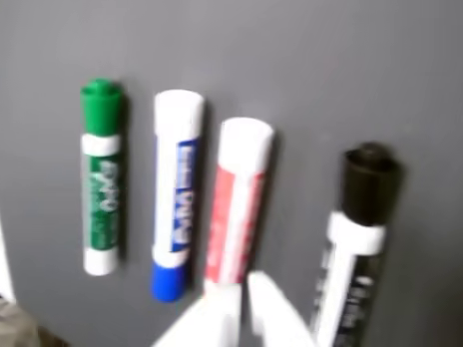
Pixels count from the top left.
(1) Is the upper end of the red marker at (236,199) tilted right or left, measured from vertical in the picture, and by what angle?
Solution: 9 degrees right
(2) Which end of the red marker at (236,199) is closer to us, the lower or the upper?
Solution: Upper
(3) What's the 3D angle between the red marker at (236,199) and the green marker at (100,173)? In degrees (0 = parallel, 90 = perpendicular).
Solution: 2 degrees
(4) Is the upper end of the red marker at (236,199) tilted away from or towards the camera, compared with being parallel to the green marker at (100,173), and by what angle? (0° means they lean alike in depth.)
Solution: 2 degrees towards
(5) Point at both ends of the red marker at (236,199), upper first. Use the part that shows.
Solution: (249,117) and (222,291)
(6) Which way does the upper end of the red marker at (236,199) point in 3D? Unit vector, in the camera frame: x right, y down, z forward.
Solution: (0.13, -0.84, -0.52)
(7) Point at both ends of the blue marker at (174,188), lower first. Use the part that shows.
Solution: (168,301) and (180,89)
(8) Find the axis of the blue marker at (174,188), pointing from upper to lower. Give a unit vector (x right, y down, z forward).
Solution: (-0.11, 0.85, 0.52)
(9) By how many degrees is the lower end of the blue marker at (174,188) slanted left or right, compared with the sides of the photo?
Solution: 3 degrees left
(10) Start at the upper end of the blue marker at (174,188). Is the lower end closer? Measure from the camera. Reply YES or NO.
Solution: NO
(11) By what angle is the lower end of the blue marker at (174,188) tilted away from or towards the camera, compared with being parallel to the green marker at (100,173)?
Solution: 1 degree away
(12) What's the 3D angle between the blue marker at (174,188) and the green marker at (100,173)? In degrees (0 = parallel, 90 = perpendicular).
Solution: 2 degrees
